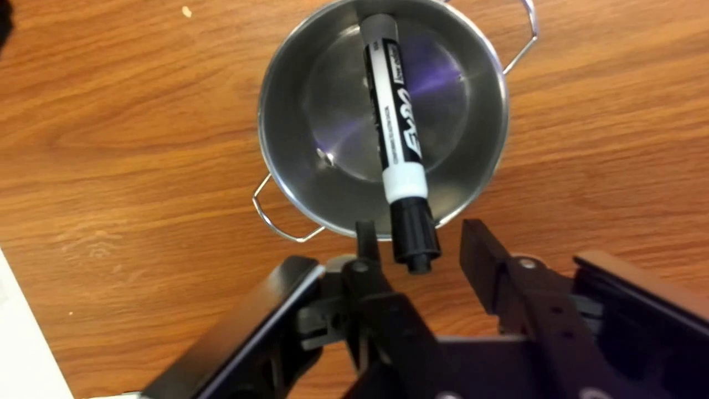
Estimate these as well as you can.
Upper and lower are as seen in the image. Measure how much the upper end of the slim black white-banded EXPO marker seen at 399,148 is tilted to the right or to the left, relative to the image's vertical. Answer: 11 degrees left
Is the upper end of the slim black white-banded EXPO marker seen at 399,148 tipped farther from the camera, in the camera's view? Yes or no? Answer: yes
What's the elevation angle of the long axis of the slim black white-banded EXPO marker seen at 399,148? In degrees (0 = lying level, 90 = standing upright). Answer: 34 degrees
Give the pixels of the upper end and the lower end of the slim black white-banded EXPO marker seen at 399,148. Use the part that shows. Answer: 374,15 and 422,273
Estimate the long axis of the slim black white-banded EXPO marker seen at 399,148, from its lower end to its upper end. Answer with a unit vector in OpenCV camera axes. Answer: x=-0.14, y=-0.94, z=0.30
